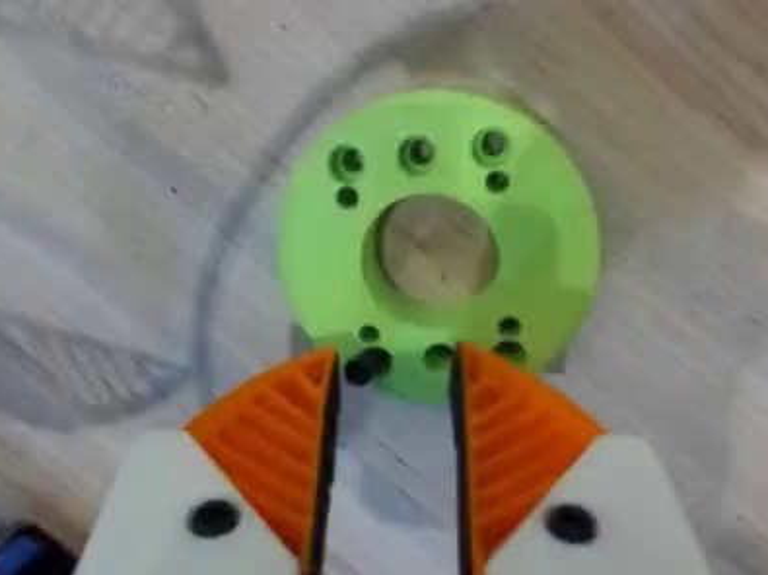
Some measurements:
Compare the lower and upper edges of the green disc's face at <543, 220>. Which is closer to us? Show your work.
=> Normal (right, down, forward): [-0.19, 0.29, -0.94]
Result: Upper.
